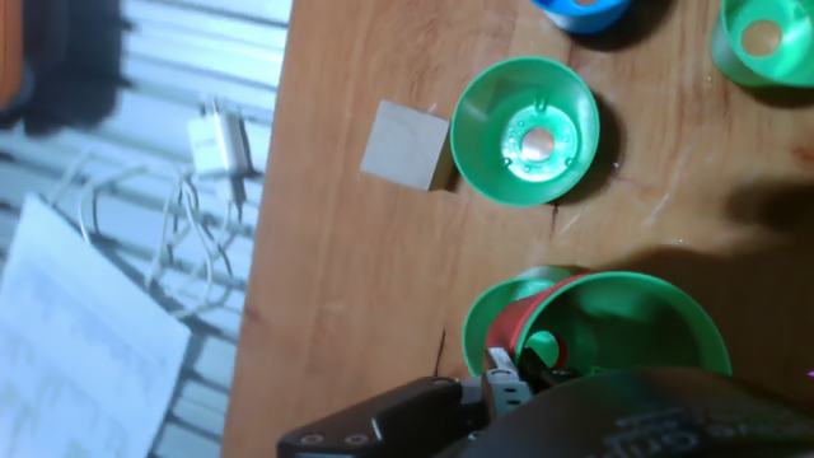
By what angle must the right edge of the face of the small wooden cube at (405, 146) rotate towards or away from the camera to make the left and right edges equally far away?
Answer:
turn it 18 deg away from the camera
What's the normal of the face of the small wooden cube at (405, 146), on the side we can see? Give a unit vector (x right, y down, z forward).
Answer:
(-0.31, 0.13, -0.94)
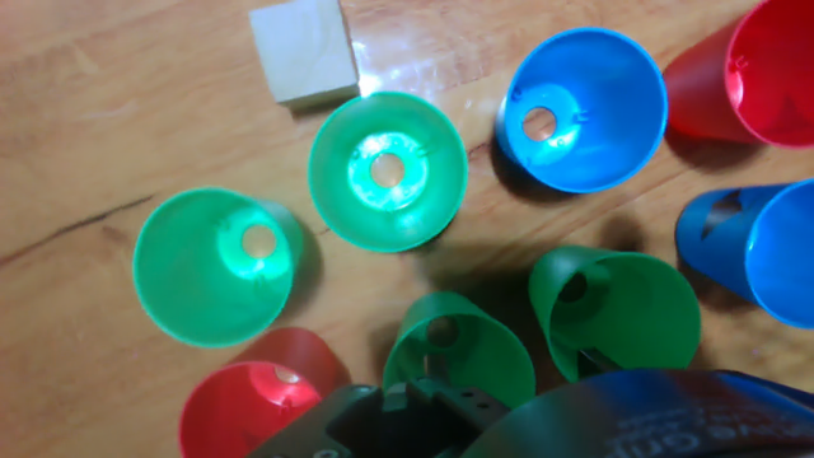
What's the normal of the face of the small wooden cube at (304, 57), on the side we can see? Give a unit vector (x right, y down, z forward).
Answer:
(0.00, 0.14, -0.99)
